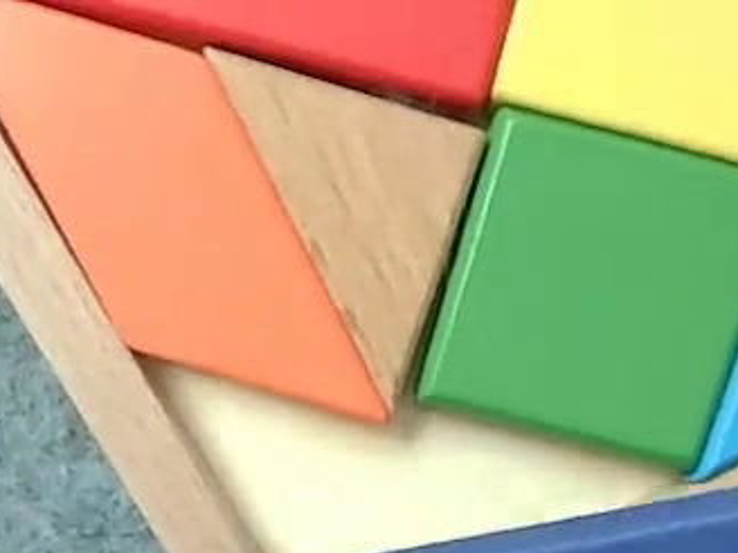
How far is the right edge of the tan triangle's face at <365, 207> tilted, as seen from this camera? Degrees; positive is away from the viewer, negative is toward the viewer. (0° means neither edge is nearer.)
1
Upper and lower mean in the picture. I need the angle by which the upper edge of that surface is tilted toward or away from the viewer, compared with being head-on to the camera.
away by 9°
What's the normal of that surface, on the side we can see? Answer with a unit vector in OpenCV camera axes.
[0.02, -0.09, -1.00]
